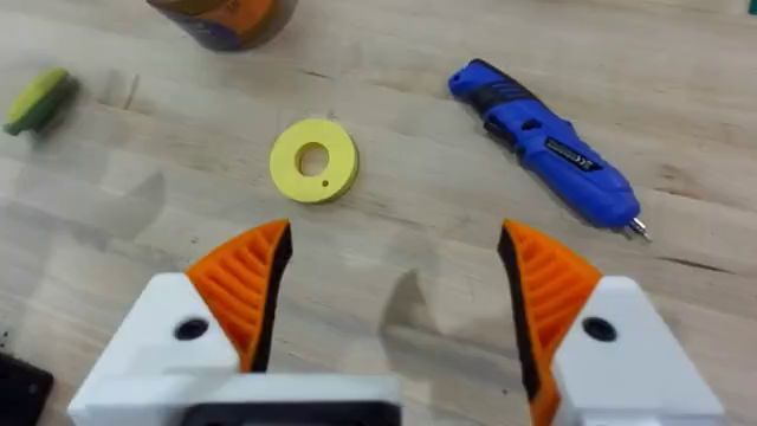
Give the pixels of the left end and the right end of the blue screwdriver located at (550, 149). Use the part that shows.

(461, 65) and (647, 241)

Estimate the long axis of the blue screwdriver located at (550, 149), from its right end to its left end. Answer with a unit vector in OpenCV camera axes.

x=-0.61, y=-0.73, z=0.29

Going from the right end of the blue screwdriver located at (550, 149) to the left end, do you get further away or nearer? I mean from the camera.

Further away.

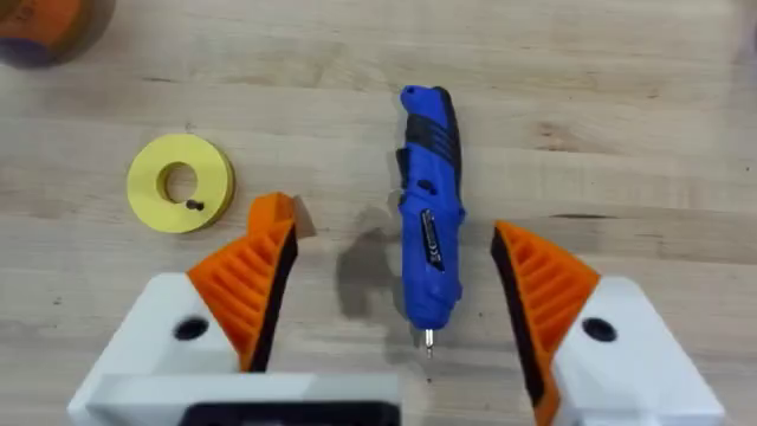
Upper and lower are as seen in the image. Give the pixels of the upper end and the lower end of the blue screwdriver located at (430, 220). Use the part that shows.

(432, 85) and (428, 357)

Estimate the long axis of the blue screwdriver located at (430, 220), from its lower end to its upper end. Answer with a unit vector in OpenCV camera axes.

x=0.03, y=-0.99, z=0.14

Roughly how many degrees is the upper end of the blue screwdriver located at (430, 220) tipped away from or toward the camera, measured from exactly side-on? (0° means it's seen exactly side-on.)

Away from the camera by 8°.

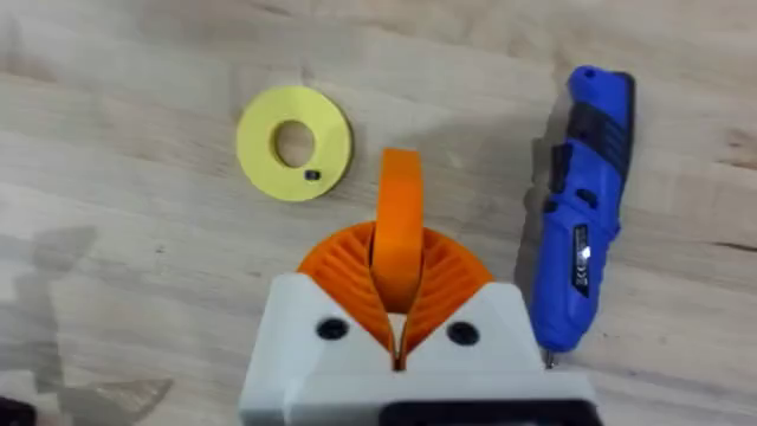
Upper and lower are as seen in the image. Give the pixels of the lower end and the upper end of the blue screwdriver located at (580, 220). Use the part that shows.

(550, 368) and (610, 67)

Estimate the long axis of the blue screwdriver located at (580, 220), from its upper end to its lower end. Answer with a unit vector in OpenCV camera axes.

x=-0.16, y=0.98, z=0.08

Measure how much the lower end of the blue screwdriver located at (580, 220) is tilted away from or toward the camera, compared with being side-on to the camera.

Away from the camera by 1°.

